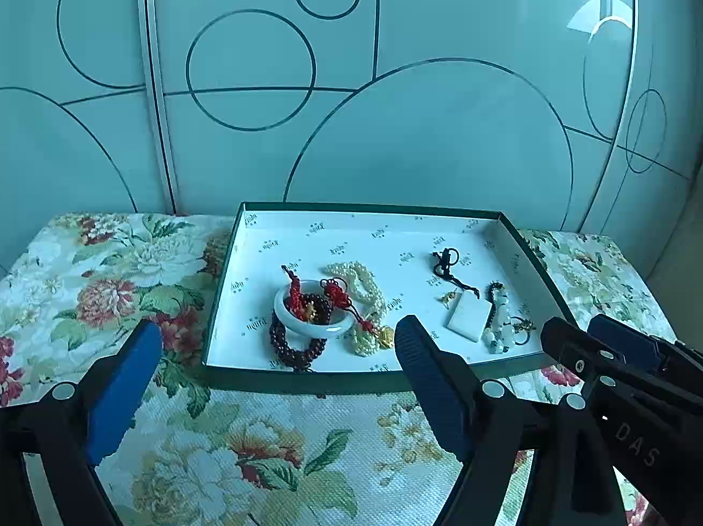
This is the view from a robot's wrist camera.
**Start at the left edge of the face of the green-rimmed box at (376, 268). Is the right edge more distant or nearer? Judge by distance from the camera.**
More distant

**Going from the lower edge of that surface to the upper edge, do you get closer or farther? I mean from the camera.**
Farther

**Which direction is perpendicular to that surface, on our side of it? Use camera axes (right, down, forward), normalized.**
x=0.13, y=-0.74, z=-0.66

